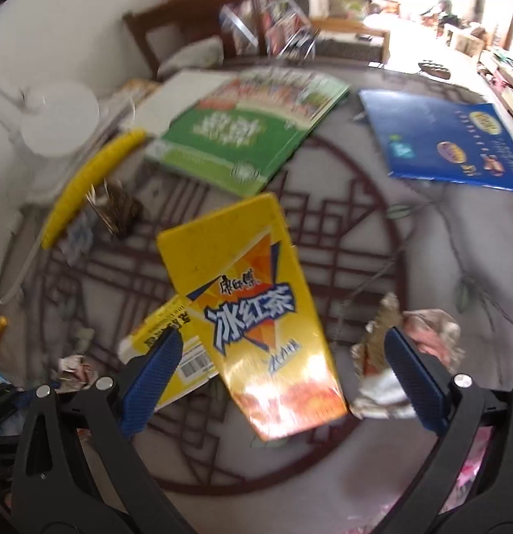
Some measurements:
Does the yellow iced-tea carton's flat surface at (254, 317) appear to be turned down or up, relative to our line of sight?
Down

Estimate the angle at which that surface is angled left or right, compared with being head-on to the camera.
1° right

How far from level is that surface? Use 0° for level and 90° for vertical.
37°

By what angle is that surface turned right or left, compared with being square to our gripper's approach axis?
7° right

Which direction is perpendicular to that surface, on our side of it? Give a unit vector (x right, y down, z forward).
(0.03, 0.21, -0.98)

